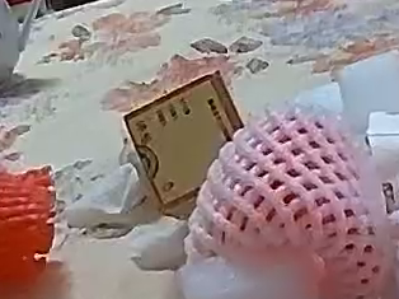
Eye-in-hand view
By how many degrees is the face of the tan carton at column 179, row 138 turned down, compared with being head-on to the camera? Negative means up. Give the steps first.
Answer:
Normal (right, down, forward): (-0.25, -0.11, -0.96)
Result: -7
